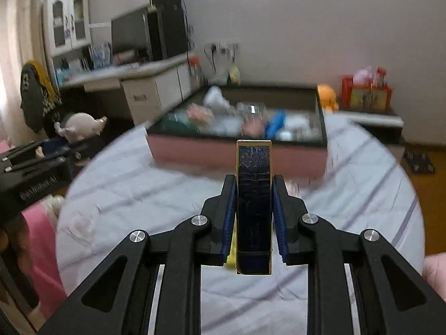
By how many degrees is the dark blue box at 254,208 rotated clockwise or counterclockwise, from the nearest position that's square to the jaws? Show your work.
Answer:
Ends: upper 254,140; lower 253,274
Axis, lower to upper (right, down, forward): x=0.05, y=-0.98, z=0.19
Fingers: x=0.13, y=-0.43, z=0.89
Result: 0 degrees
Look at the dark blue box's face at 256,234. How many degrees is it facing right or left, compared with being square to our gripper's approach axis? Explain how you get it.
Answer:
Normal (right, down, forward): x=-0.17, y=-0.17, z=-0.97
Fingers: x=0.13, y=-0.43, z=0.89
Result: 3 degrees left
